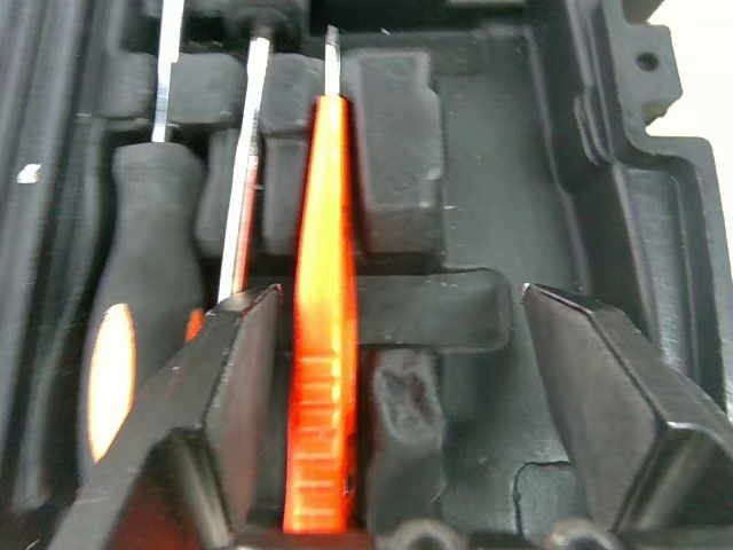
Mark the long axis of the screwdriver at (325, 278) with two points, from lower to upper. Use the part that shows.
(319, 532) and (331, 27)
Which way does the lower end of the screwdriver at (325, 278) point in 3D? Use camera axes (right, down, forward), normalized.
x=0.00, y=0.97, z=-0.24
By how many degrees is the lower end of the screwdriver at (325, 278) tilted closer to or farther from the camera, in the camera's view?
closer to the camera by 18°
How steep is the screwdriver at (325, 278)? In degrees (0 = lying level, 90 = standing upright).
3°
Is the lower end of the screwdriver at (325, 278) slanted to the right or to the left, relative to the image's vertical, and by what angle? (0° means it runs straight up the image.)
to the left by 1°
